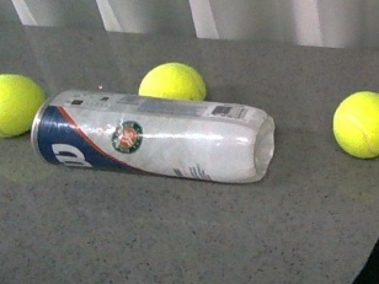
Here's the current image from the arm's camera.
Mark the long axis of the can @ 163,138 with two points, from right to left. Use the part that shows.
274,148 and 32,125
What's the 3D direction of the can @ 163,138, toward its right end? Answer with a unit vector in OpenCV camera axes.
[0.87, 0.12, -0.47]
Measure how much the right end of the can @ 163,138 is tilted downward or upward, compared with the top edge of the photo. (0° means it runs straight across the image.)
5° downward
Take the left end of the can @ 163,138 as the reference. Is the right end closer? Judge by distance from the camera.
Yep
